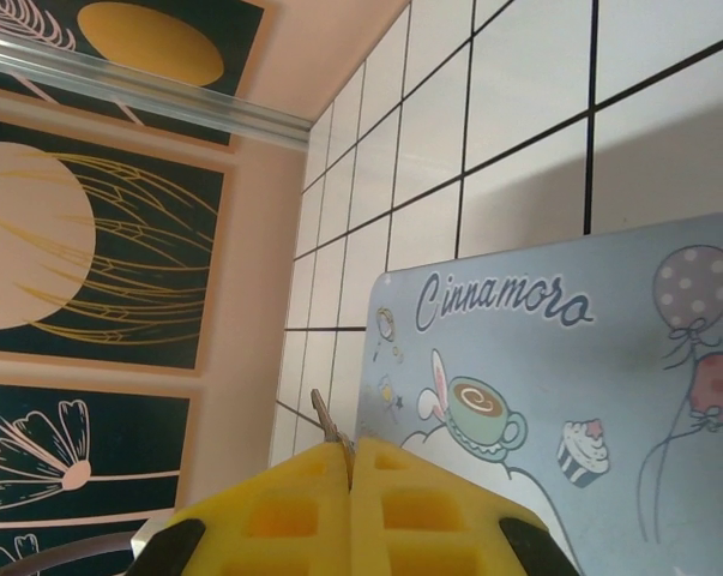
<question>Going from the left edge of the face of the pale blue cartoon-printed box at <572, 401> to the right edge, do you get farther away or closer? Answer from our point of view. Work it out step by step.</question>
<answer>Normal (right, down, forward): x=-0.91, y=-0.13, z=-0.39
Result: Closer.</answer>
